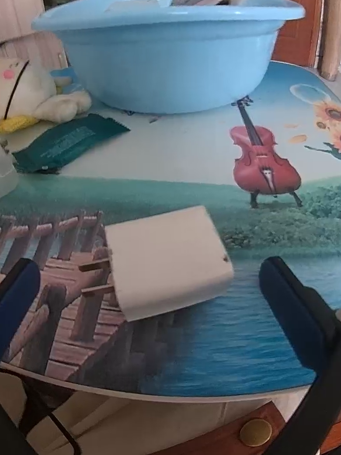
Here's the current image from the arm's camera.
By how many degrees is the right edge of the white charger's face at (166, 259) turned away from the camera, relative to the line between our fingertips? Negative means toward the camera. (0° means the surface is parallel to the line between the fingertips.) -4
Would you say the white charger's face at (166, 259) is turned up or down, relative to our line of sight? up
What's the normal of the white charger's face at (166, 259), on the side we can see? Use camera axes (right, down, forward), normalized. [-0.01, -0.57, -0.82]
